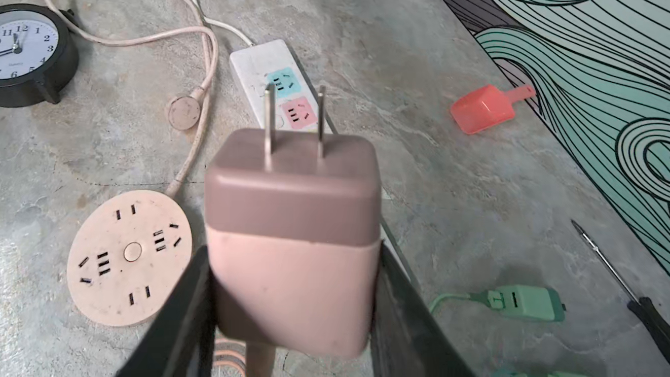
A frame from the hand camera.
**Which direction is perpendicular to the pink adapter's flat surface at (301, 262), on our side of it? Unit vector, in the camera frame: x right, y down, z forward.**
(0.01, 0.50, -0.87)

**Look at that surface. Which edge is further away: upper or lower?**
Lower.

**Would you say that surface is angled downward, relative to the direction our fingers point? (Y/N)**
N

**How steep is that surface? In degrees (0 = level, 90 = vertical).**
49°.

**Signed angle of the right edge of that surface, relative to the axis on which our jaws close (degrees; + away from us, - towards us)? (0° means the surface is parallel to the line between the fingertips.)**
-7

